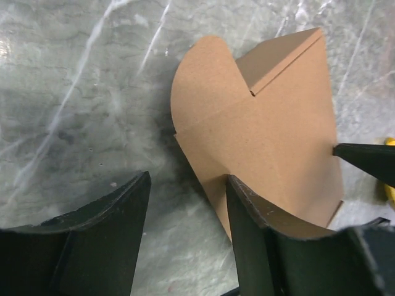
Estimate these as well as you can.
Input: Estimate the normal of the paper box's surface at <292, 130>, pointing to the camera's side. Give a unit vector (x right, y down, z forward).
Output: x=0.62, y=0.14, z=-0.77
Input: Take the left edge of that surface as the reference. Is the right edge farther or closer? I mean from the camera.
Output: Farther.
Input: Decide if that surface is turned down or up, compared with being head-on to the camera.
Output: Down.
